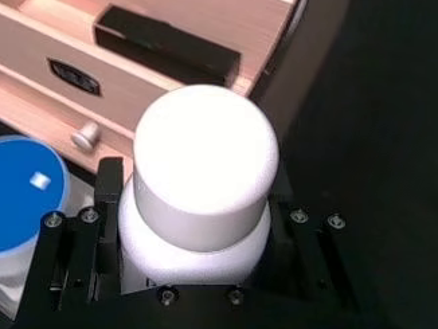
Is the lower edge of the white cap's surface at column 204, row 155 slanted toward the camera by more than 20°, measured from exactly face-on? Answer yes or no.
Yes.
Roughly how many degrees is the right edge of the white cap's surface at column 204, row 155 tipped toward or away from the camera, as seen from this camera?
4° away.
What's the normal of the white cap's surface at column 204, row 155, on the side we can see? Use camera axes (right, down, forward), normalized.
[0.07, -0.54, -0.84]
